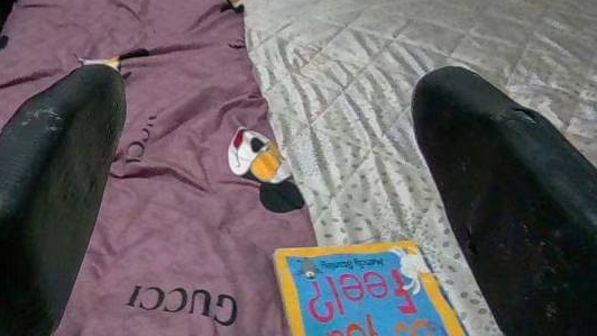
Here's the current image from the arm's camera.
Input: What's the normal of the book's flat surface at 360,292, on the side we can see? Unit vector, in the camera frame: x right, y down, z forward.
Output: [0.22, -0.69, -0.69]
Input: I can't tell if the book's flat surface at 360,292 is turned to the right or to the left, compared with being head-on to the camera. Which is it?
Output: To the right.
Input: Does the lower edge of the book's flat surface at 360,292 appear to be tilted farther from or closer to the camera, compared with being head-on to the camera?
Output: Closer to the camera.
